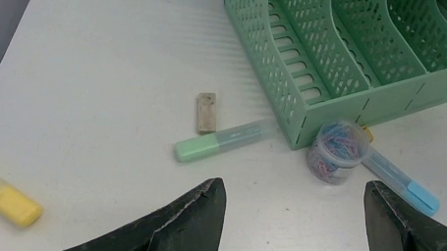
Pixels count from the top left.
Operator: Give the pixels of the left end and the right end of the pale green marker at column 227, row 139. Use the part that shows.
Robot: column 175, row 155 and column 277, row 125
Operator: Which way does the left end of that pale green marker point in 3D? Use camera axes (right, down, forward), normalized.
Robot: (-0.92, 0.26, -0.28)
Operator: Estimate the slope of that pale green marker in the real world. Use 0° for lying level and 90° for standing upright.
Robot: 5°
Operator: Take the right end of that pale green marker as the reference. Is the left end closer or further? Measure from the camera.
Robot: closer
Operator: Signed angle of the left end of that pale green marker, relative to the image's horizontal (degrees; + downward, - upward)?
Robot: 16
